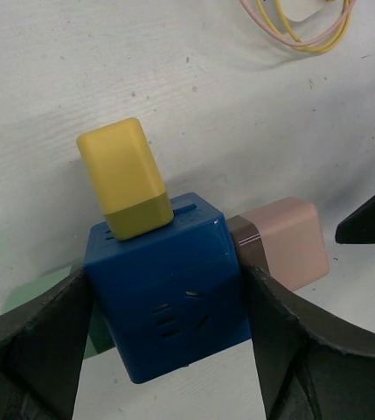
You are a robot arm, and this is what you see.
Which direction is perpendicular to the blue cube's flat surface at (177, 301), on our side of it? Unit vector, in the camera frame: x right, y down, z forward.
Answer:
[0.20, 0.22, -0.95]
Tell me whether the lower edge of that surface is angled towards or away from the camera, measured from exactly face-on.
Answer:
away
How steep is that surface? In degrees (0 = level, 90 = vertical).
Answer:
13 deg
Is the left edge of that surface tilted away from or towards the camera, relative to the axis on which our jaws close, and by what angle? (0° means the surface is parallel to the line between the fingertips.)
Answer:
11 deg towards
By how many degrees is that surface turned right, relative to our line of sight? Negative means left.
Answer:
11
